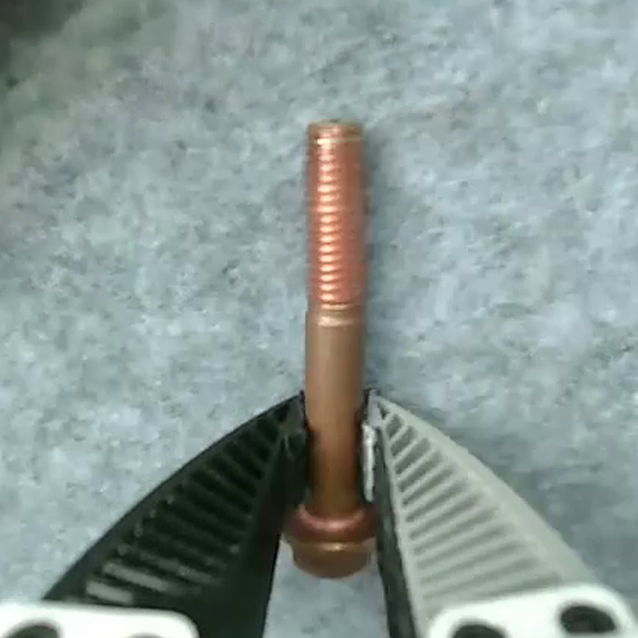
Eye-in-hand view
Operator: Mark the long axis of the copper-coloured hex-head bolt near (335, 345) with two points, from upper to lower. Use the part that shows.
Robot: (334, 122) and (336, 577)
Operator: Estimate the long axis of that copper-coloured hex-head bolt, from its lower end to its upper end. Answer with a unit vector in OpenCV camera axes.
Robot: (-0.01, -0.95, -0.30)
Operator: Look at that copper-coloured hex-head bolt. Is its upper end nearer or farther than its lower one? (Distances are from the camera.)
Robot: Nearer.
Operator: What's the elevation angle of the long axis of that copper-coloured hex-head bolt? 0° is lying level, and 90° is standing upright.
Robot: 3°.
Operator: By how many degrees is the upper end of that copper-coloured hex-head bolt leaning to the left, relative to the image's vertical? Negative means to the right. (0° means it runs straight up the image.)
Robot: 0
